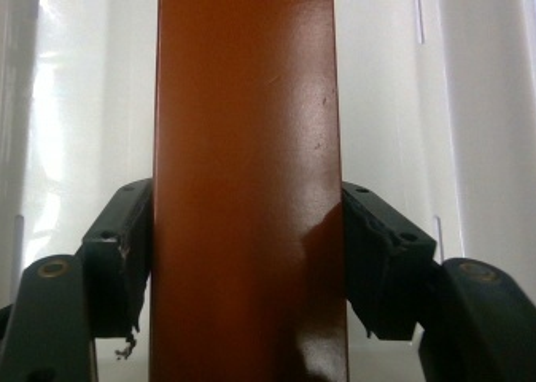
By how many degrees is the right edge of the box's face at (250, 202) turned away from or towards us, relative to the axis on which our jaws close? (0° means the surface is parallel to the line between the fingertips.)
3 deg away.

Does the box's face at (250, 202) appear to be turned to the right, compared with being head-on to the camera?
Yes.

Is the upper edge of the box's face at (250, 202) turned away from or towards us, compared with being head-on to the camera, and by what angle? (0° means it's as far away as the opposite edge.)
4 deg away.

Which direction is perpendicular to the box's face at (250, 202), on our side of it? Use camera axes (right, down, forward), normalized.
(0.23, -0.11, -0.97)

